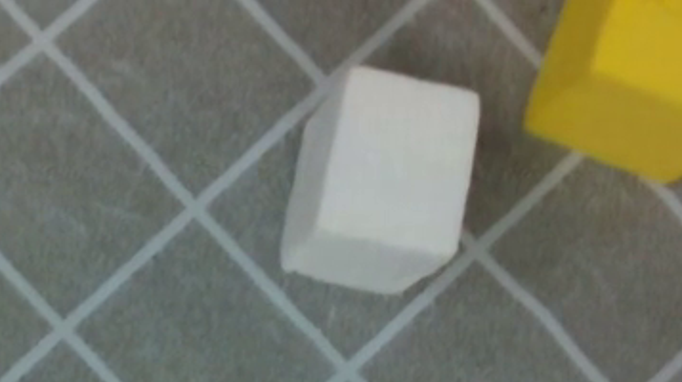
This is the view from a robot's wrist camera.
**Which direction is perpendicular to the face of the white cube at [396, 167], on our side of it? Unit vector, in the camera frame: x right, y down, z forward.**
(0.23, -0.33, -0.92)

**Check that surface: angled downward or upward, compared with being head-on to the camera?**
Up

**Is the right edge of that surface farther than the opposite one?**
Yes

